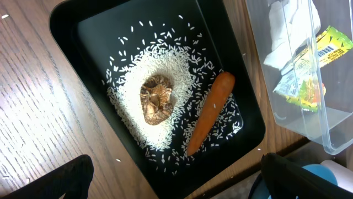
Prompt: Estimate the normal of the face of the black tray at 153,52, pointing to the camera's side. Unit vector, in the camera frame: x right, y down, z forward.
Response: (0.31, 0.17, -0.93)

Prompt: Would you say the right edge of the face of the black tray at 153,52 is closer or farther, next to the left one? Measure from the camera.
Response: Farther.

